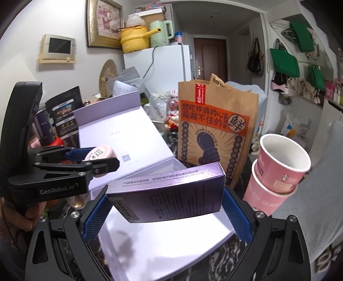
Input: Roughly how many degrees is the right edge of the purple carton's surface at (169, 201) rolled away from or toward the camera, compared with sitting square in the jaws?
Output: 2 deg away
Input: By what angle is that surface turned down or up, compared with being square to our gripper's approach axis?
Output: 17 deg down
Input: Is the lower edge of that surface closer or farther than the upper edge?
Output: Farther
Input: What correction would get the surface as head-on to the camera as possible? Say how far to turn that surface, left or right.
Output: Turn it 4 deg left
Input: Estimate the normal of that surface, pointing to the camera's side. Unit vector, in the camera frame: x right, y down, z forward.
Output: (0.05, 0.48, -0.88)
